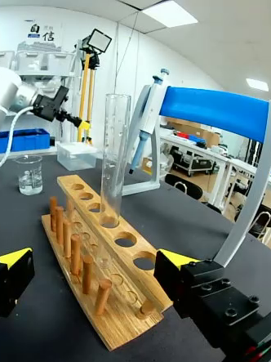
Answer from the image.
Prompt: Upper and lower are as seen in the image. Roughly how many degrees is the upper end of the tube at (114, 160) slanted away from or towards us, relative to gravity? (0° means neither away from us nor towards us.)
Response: 2° towards us

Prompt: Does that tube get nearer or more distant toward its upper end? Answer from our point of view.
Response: nearer

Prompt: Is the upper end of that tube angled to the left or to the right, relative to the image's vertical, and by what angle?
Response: 4° to the right

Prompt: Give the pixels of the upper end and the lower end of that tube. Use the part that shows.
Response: (118, 94) and (108, 227)

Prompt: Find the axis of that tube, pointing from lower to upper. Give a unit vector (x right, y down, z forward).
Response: [0.13, -0.90, -0.41]

